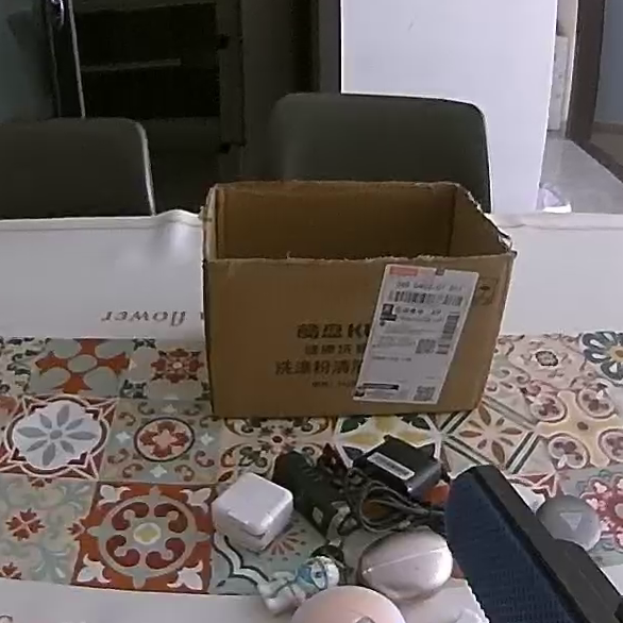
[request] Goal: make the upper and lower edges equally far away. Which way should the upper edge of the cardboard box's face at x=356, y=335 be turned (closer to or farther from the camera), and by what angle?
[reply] Turn it farther from the camera by 35 degrees
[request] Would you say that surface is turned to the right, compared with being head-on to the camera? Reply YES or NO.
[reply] YES
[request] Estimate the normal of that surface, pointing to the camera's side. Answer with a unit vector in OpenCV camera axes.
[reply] x=0.08, y=0.54, z=-0.84
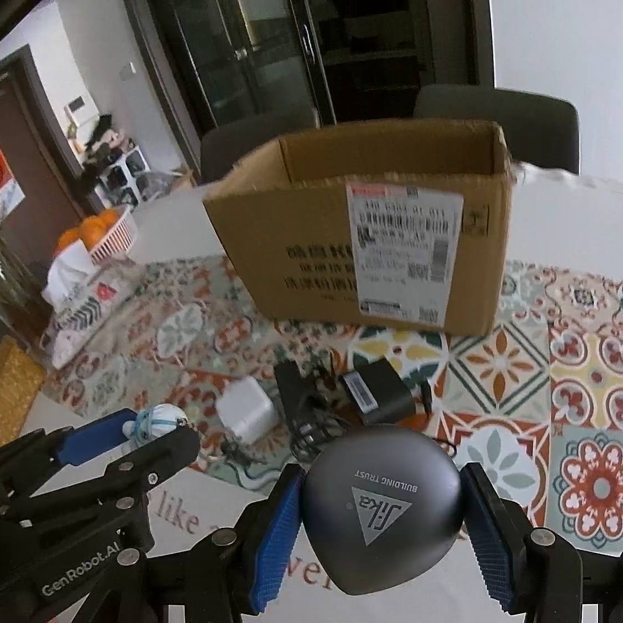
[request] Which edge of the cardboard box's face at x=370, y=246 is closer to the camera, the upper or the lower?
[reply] The upper edge
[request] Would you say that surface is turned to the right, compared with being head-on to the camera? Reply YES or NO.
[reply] NO
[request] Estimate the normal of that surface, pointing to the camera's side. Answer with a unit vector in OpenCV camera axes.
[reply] x=-0.34, y=0.73, z=-0.59
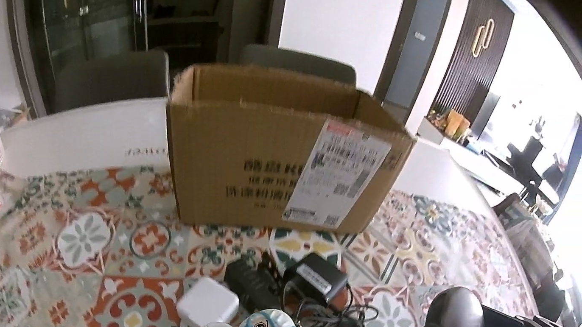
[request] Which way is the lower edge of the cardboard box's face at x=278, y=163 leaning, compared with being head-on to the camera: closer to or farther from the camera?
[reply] Farther from the camera
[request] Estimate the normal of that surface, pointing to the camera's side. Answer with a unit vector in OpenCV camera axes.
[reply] x=0.14, y=0.58, z=-0.81
